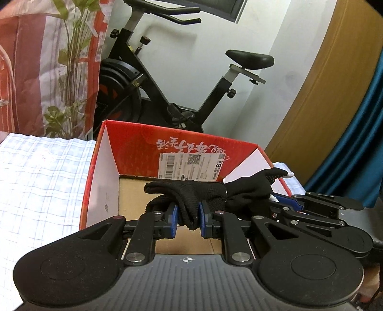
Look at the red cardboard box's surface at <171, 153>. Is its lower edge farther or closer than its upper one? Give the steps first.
Normal (right, down, forward): [0.23, 0.61, -0.76]
Result: Farther
